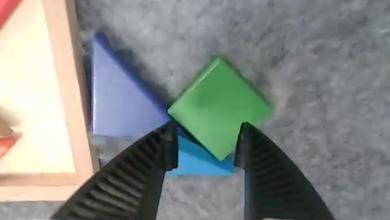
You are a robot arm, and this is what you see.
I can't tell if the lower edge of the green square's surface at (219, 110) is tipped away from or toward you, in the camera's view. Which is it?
Away

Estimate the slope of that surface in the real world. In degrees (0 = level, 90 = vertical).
2°

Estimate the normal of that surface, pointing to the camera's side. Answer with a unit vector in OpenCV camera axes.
[0.00, 0.40, -0.92]

